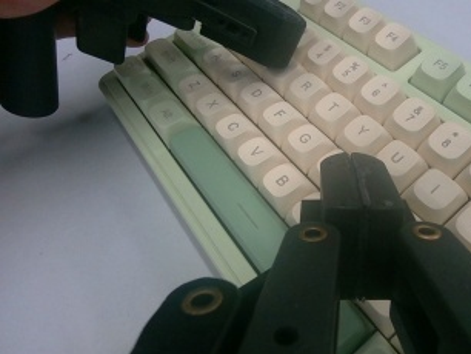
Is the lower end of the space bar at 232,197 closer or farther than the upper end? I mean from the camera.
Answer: Closer.
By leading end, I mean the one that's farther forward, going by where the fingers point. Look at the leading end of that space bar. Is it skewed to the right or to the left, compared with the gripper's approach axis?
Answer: Left.
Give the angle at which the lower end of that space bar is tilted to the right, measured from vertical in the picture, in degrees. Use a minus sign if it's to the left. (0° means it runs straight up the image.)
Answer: 37
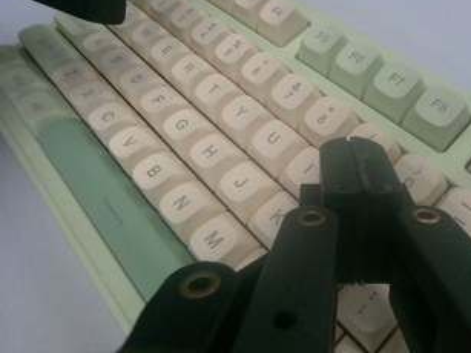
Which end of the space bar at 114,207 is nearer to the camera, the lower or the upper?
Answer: Lower.
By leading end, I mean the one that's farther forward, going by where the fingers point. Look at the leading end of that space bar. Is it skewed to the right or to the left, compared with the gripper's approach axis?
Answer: Left.
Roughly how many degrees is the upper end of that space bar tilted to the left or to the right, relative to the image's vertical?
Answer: Left by 36 deg.
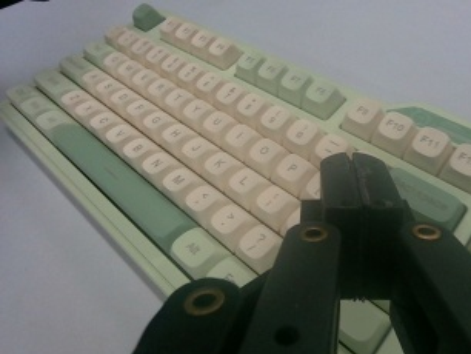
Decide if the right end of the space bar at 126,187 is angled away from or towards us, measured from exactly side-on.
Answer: Towards.
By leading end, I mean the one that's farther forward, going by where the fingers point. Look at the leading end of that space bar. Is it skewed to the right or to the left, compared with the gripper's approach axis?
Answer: Left.
